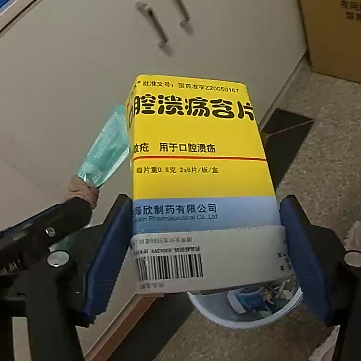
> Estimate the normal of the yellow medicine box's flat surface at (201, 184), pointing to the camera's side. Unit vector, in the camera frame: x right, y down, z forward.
x=0.12, y=-0.44, z=-0.89
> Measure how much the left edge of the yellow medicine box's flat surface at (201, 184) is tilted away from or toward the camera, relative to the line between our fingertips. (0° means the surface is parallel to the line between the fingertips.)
toward the camera by 11°
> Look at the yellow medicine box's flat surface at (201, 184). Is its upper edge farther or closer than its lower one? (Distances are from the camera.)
farther
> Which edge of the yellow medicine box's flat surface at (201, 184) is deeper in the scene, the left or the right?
the right edge
